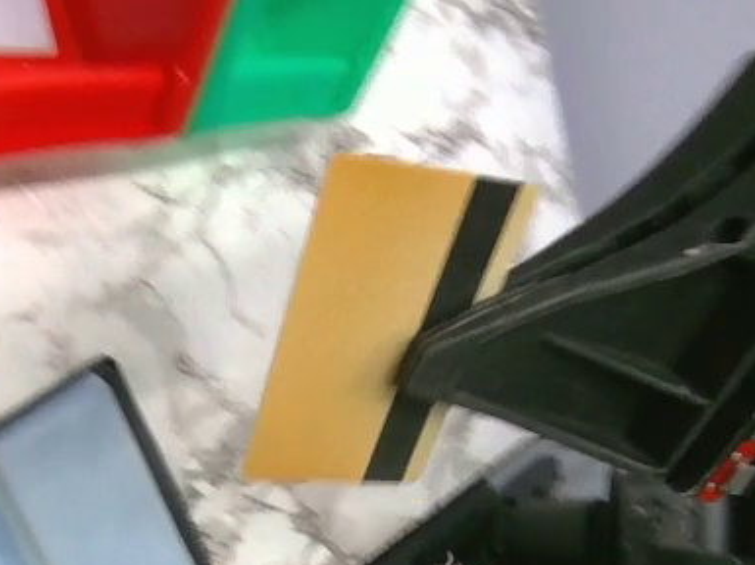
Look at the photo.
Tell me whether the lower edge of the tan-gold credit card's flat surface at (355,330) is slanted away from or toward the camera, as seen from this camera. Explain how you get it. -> Normal (right, down, forward): x=0.41, y=0.35, z=-0.84
Result: away
